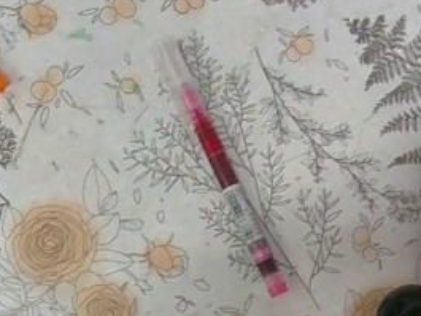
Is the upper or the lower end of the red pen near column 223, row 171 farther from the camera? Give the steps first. Ends: lower column 278, row 295; upper column 164, row 41
Axis, upper to lower (right, down, forward): [0.40, 0.88, -0.25]
Result: upper
